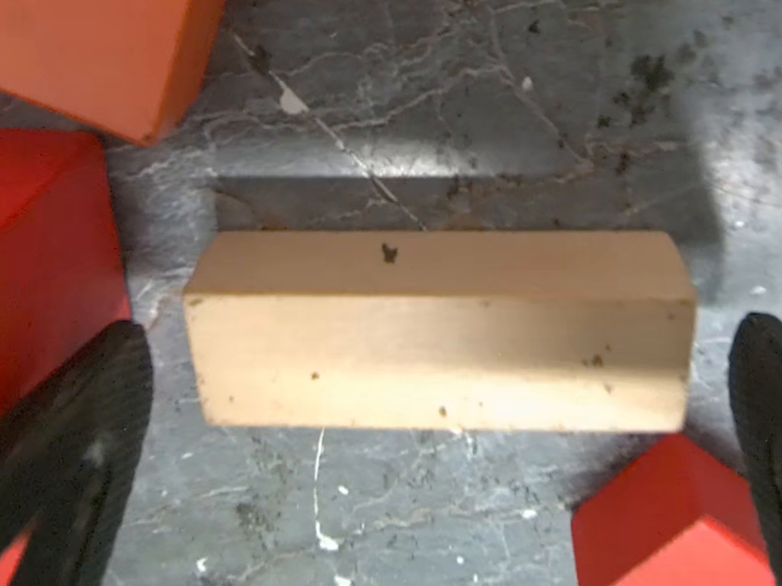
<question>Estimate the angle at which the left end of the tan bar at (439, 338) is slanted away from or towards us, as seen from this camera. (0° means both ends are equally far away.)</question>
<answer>away by 3°</answer>
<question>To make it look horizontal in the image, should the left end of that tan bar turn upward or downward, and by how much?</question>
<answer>0°</answer>
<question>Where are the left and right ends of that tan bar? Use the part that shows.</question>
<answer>(176, 337) and (702, 339)</answer>
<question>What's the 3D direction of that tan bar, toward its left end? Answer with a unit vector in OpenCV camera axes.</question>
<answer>x=-0.99, y=-0.01, z=0.12</answer>
